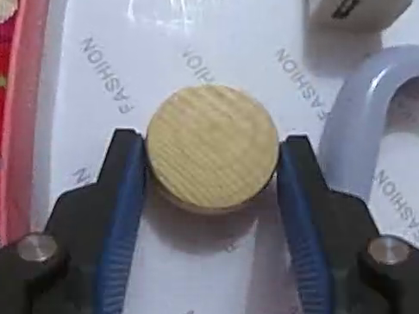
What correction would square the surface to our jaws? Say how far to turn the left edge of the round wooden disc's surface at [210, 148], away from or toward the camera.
0°

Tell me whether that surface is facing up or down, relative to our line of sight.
up

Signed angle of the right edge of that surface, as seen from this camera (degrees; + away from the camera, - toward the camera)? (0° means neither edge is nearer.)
1

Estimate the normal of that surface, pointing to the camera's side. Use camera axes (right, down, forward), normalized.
x=0.01, y=-0.15, z=-0.99

